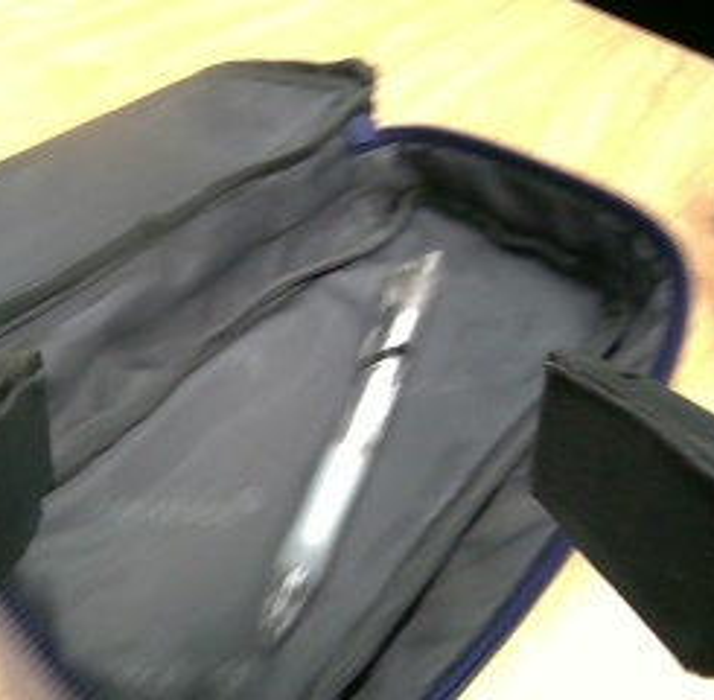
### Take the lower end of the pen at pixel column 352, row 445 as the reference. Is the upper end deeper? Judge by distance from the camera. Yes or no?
yes

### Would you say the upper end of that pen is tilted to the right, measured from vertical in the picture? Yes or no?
yes

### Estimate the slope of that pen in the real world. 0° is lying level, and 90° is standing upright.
0 degrees

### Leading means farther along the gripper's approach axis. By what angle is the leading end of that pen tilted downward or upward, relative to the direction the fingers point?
upward by 34 degrees

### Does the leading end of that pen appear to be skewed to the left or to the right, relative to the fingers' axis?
to the right

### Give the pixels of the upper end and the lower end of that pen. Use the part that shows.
column 429, row 249 and column 271, row 648

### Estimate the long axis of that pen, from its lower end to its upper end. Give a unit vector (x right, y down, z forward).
(0.30, -0.71, 0.64)

